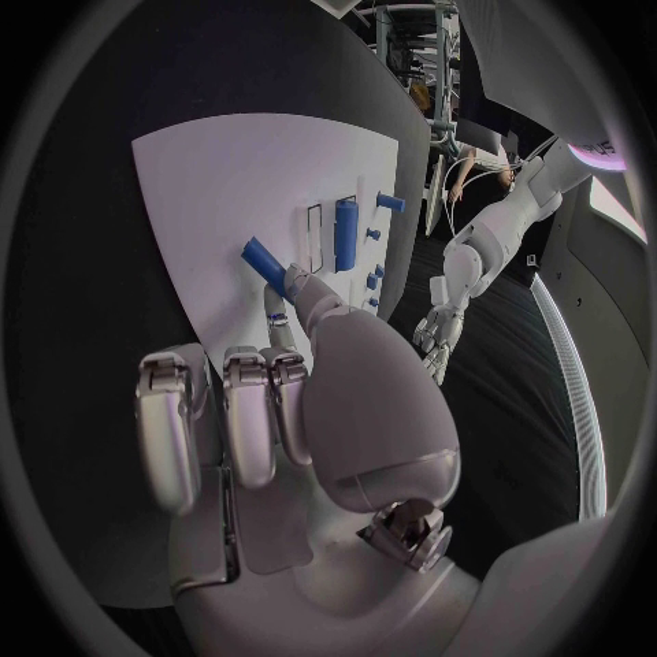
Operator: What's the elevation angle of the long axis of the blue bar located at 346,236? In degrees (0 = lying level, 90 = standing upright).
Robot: 1 degree.
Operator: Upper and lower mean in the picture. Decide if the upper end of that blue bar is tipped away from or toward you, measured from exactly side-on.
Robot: Toward me.
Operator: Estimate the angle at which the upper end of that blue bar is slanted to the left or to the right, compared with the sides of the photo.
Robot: To the right by 2 degrees.
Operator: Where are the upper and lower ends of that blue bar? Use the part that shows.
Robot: 347,200 and 344,272
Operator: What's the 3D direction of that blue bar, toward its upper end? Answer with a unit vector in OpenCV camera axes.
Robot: x=0.00, y=-0.77, z=-0.64
